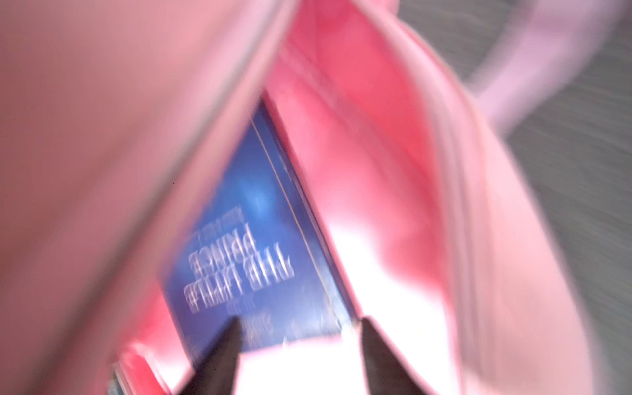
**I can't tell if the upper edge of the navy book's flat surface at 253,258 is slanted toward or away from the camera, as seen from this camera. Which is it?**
Toward

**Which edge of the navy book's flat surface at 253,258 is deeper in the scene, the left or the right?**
Left

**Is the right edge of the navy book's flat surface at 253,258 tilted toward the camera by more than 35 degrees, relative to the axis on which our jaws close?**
No

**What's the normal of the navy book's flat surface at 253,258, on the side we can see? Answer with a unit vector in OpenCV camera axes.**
x=-0.29, y=0.10, z=-0.95

